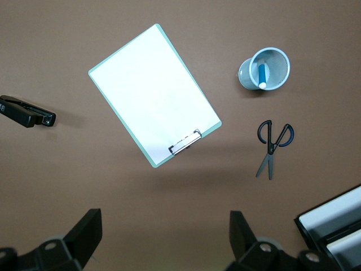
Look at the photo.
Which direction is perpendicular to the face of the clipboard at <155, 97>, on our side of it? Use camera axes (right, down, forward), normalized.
x=-0.01, y=0.13, z=-0.99
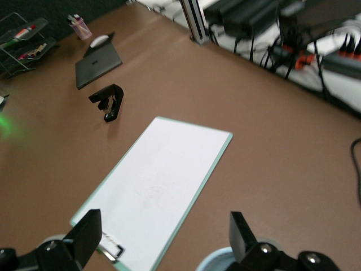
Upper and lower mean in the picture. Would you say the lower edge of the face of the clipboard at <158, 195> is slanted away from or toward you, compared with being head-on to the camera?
toward
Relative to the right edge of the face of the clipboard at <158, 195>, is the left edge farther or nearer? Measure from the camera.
farther
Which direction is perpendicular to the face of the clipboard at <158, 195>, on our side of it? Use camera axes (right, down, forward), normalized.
x=-0.35, y=-0.65, z=-0.67
